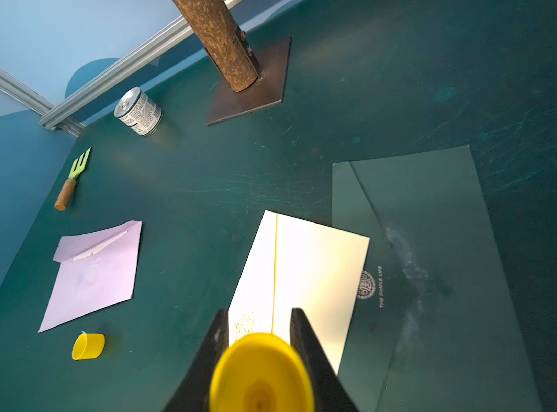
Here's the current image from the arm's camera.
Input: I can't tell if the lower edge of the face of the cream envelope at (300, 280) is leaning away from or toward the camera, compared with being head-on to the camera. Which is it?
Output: toward
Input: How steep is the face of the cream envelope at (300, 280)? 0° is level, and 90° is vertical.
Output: 0 degrees
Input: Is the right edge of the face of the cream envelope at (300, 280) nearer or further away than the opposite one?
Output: nearer
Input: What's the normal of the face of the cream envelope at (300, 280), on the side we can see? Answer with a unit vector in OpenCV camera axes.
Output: x=-0.38, y=-0.42, z=-0.83
